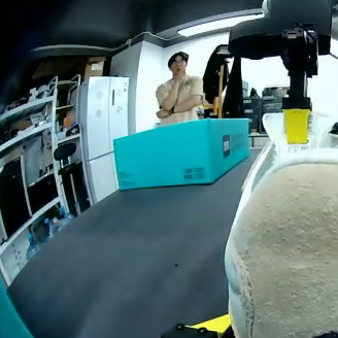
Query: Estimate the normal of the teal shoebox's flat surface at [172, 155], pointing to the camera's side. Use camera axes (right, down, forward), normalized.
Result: [-0.54, 0.23, -0.81]
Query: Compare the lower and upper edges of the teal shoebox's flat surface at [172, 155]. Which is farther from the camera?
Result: lower
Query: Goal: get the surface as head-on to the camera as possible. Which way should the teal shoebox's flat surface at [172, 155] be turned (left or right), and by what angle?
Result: turn it right by 33°
